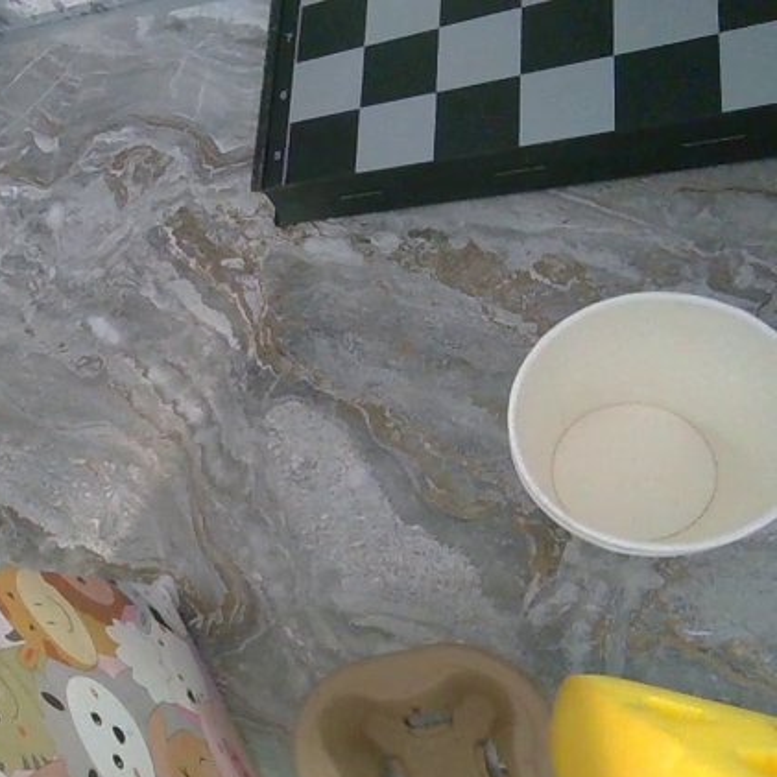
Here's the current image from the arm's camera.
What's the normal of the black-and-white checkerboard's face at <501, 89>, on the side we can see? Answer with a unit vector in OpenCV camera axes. (-0.21, -0.32, -0.93)
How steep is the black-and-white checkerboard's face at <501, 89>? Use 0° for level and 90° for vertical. 0 degrees.
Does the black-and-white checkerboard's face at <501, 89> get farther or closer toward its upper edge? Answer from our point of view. Farther.
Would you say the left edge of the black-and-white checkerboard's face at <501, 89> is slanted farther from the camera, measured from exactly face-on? Yes.
